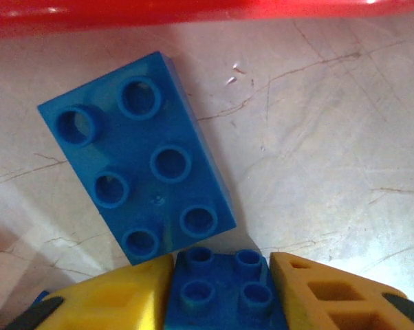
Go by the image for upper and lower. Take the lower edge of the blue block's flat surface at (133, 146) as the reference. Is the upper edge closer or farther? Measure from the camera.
Closer.
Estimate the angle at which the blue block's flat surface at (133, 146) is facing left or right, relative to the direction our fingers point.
5 degrees right.
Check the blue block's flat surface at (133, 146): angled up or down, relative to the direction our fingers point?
Up.
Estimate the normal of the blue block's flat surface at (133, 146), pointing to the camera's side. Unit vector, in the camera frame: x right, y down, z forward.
[0.04, 0.25, -0.97]
